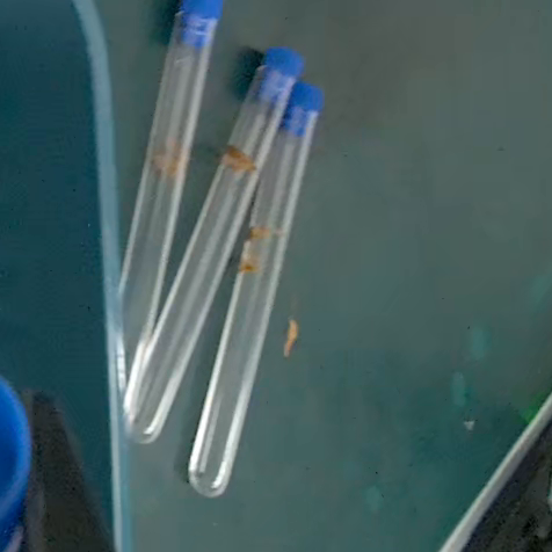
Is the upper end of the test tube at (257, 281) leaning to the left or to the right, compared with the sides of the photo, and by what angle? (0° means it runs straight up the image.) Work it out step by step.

Ends: upper (307, 83); lower (203, 495)
Result: 14 degrees right

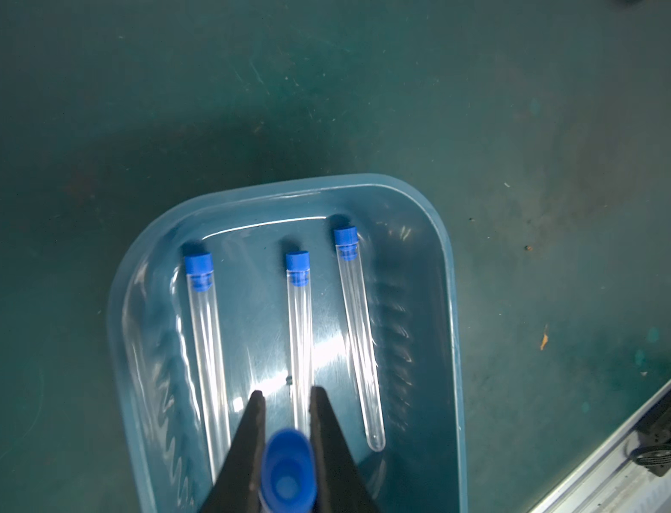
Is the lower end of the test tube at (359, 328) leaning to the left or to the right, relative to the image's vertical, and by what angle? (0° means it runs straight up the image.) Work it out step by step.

Ends: lower (377, 451); upper (343, 227)
Result: 9 degrees right

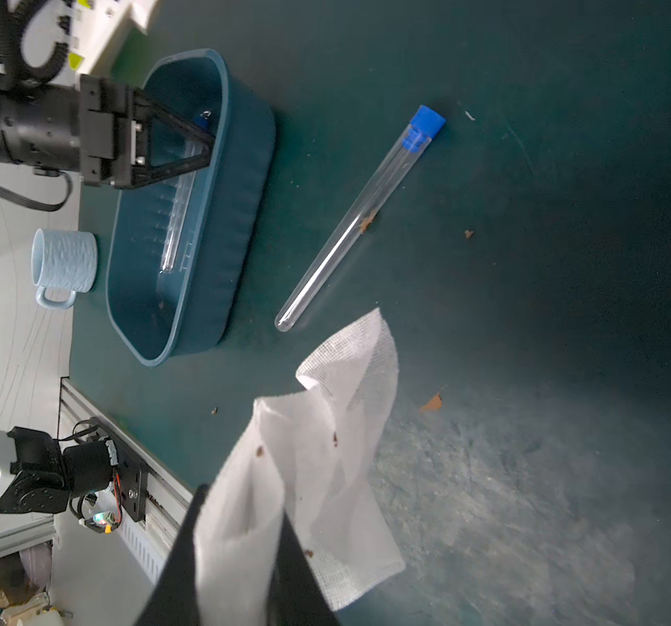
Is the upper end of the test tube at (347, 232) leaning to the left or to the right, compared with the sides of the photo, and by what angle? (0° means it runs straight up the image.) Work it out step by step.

Ends: upper (434, 111); lower (278, 329)
Result: 36 degrees right

